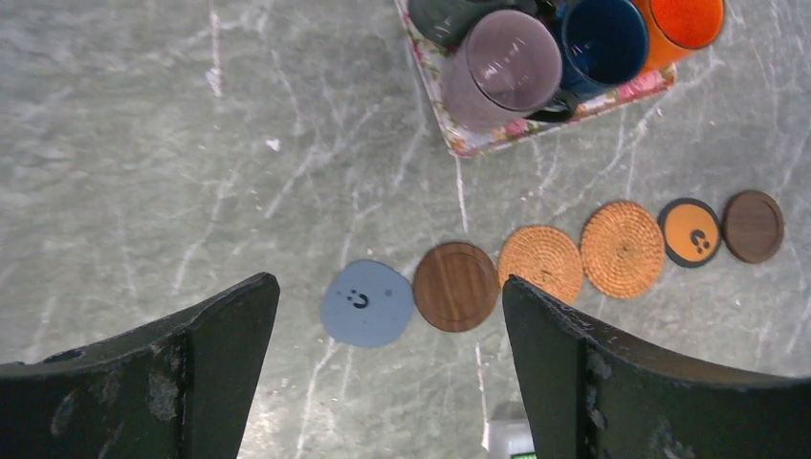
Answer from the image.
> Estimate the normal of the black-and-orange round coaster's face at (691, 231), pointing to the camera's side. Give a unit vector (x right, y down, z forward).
x=0.21, y=-0.05, z=-0.98
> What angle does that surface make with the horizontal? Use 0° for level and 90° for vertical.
0°
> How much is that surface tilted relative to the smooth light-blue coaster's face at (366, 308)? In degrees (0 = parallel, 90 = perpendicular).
1°
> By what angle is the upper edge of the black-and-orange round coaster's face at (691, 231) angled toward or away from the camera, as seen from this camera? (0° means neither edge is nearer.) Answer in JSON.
{"direction": "away", "degrees": 4}
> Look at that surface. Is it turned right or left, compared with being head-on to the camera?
Right
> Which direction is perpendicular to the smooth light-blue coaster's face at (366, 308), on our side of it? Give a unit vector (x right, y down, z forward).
x=0.21, y=-0.03, z=-0.98
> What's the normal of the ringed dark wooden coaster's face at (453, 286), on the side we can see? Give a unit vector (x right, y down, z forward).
x=0.22, y=-0.04, z=-0.98
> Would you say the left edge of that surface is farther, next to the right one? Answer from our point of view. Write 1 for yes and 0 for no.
0
